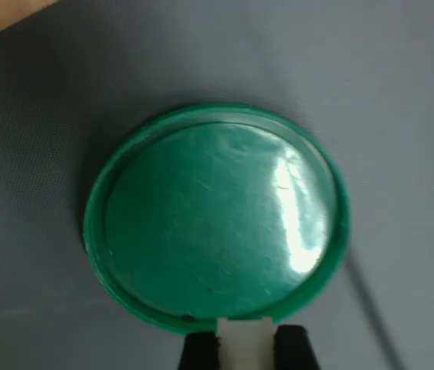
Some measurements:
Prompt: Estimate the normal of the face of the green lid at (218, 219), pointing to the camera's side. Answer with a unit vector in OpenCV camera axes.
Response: (0.07, 0.40, -0.91)

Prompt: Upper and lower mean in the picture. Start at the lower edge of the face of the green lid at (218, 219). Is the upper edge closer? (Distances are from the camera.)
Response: Yes.

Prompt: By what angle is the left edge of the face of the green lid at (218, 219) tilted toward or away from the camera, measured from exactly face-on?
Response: Toward by 5 deg.

